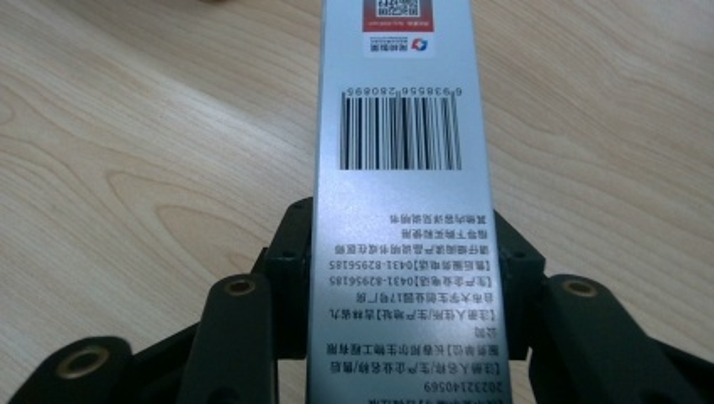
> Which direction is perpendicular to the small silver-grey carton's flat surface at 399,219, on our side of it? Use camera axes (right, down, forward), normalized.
x=-0.02, y=-0.25, z=-0.97
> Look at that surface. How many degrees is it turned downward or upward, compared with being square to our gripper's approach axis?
33 degrees up
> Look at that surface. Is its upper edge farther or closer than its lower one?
Farther
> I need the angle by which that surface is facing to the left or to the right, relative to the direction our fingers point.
2 degrees left
